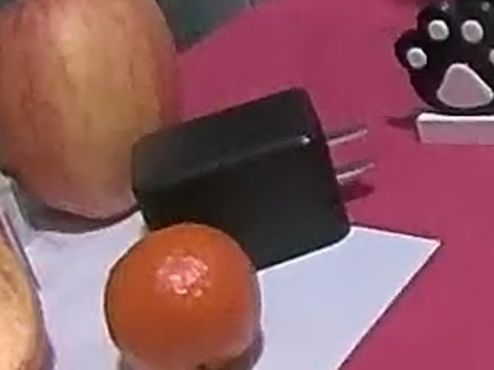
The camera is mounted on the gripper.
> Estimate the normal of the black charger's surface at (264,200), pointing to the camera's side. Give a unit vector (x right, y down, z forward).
[0.11, 0.38, -0.92]
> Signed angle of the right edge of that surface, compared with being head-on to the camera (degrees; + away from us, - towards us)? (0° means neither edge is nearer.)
8
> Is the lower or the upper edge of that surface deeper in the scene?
The lower edge
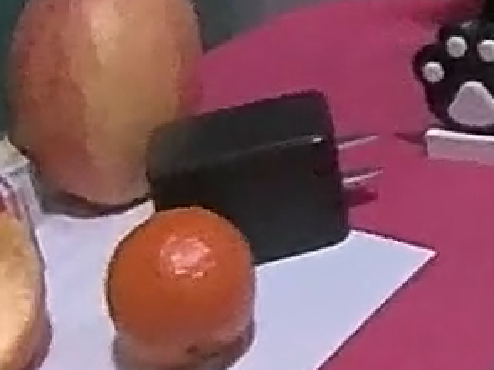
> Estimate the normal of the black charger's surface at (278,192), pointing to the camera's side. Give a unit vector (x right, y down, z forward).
[0.07, 0.37, -0.93]
